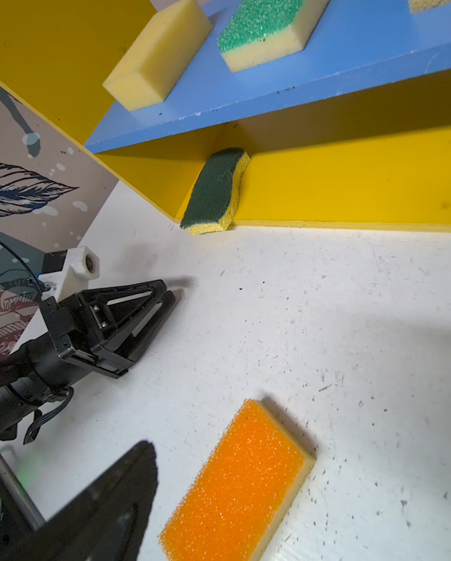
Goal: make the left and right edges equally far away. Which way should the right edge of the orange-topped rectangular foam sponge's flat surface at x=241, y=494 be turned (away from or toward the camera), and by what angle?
turn it 36° away from the camera
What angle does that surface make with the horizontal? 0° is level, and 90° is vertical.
3°
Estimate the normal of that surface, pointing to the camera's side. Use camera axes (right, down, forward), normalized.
x=-0.62, y=-0.44, z=-0.65
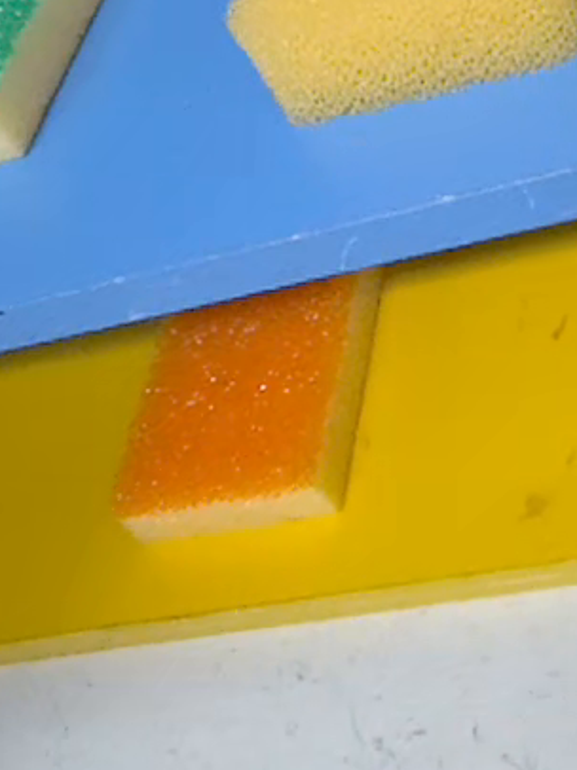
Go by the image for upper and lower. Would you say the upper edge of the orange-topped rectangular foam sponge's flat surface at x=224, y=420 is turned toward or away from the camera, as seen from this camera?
away from the camera
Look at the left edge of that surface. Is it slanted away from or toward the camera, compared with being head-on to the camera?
away from the camera
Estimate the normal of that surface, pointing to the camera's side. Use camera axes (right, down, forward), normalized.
x=-0.52, y=-0.49, z=-0.70
